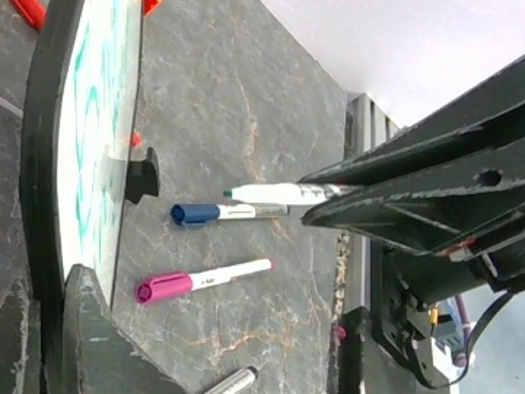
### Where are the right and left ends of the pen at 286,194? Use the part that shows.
352,193 and 223,194

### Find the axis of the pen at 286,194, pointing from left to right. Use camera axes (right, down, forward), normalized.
x=0.78, y=-0.01, z=0.63

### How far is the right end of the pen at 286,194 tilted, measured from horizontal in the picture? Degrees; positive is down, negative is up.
0

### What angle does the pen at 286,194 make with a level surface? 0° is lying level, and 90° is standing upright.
18°

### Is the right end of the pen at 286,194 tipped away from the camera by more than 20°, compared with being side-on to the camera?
yes

